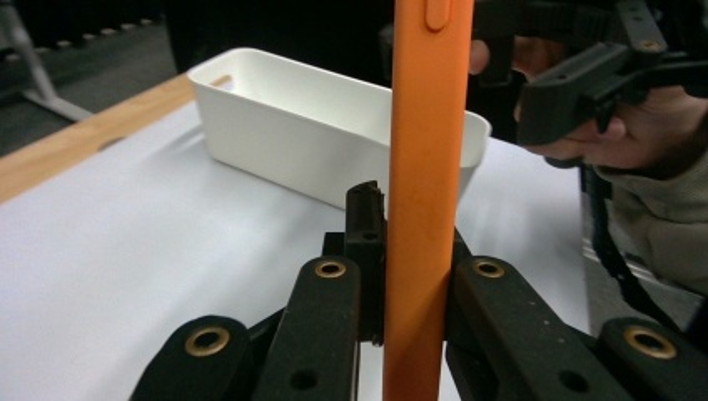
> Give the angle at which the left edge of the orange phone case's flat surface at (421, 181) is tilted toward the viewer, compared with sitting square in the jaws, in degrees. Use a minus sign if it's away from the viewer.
-2
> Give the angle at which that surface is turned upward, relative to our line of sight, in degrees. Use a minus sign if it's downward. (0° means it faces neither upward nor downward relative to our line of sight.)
-13
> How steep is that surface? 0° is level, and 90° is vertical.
64 deg.
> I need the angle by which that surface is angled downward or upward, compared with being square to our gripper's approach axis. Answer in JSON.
{"direction": "up", "degrees": 2}
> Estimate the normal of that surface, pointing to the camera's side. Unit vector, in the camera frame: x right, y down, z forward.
(-0.04, 0.27, -0.96)
